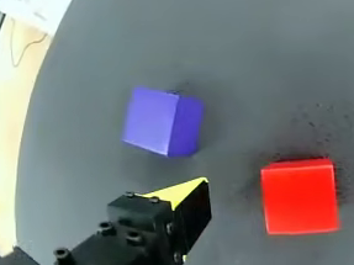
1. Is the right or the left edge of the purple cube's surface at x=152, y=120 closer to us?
The right edge.
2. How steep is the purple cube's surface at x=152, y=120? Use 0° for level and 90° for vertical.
0°.
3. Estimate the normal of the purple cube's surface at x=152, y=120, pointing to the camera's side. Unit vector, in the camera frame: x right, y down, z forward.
[-0.50, -0.02, -0.86]
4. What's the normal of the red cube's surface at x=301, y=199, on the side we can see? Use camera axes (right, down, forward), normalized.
[-0.50, -0.01, -0.87]
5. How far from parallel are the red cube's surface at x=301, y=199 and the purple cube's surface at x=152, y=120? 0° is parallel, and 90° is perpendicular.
0°.
